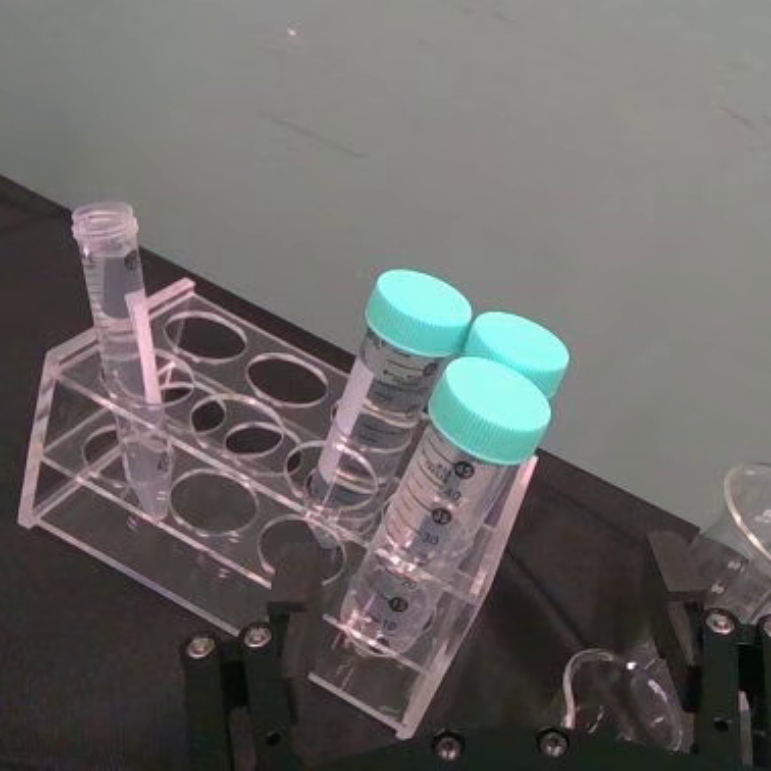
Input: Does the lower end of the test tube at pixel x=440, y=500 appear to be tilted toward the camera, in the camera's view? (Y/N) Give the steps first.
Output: Ends: lower x=365, y=644; upper x=509, y=368
Axis, upper to lower (right, down, forward): [-0.34, 0.77, 0.54]
Result: N
